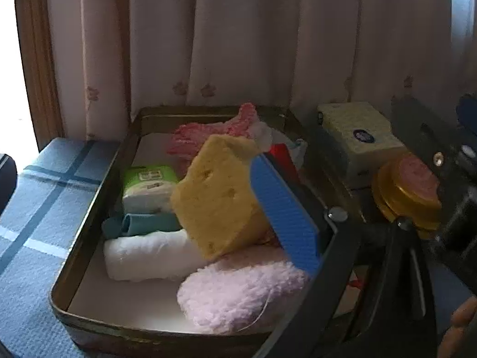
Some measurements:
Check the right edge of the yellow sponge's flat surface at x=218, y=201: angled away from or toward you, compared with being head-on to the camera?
toward
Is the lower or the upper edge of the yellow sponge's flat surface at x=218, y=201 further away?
lower
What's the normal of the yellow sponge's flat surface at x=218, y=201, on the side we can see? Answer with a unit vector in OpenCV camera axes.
[-0.60, 0.10, -0.79]
